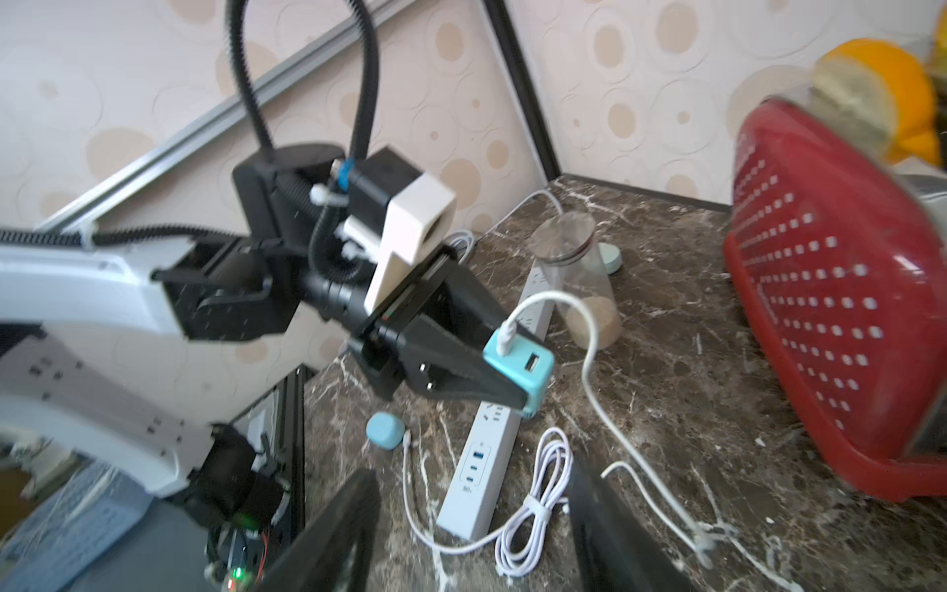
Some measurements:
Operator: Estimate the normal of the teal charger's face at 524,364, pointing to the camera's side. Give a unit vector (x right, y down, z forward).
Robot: [0.08, -0.57, -0.82]
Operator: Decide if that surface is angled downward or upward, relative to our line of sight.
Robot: Up.
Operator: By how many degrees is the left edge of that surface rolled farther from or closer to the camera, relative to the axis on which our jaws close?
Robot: 4 deg closer.
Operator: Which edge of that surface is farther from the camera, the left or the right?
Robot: Right.
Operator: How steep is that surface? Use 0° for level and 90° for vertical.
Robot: 34 deg.
